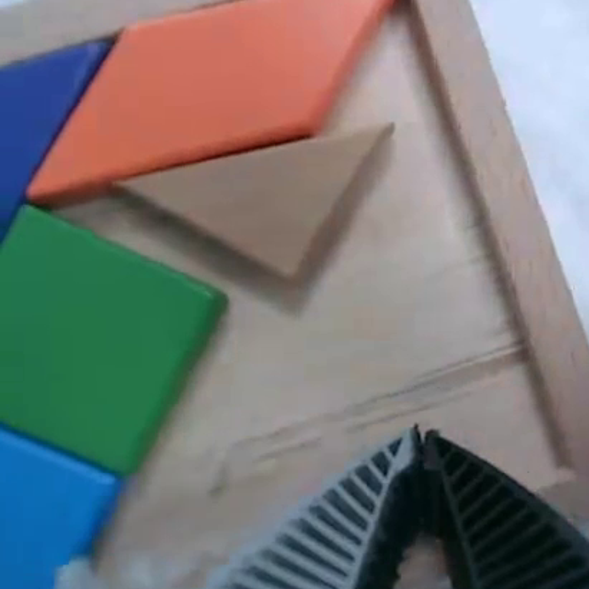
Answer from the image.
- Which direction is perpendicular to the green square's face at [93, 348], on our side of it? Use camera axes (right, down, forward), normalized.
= x=-0.16, y=-0.05, z=-0.98
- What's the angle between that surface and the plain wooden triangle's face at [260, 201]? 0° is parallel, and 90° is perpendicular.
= 2 degrees
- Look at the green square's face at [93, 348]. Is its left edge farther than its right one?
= yes
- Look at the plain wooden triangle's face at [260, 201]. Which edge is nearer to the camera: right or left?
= the right edge
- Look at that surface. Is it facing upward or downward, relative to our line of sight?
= upward
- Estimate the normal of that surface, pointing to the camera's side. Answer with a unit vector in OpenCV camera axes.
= x=-0.13, y=-0.08, z=-0.99
